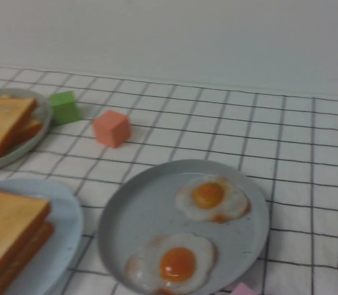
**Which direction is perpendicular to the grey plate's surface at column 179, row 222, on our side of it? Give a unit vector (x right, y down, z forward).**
[-0.12, -0.75, -0.65]

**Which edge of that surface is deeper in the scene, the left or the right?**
left

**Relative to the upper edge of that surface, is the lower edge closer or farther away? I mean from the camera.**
closer

